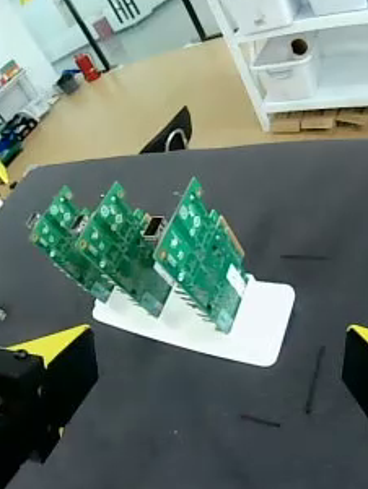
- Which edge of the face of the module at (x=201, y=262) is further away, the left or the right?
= The right edge.
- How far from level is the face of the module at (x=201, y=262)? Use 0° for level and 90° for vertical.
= 89°.
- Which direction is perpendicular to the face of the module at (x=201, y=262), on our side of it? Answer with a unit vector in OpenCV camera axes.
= [0.80, 0.08, -0.59]
